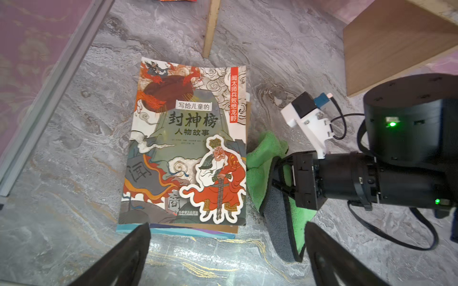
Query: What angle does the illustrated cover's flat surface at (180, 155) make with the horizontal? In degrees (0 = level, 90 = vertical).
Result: 8°
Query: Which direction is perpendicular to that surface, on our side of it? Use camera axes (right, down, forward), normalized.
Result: [0.11, -0.20, -0.97]
